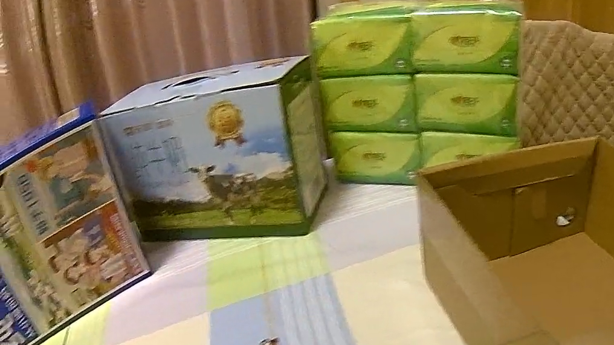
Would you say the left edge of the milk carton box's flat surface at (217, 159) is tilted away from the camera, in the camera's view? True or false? true
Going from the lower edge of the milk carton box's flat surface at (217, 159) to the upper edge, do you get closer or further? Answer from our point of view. closer
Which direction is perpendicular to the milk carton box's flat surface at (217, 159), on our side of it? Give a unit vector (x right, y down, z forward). [-0.26, 0.46, -0.85]
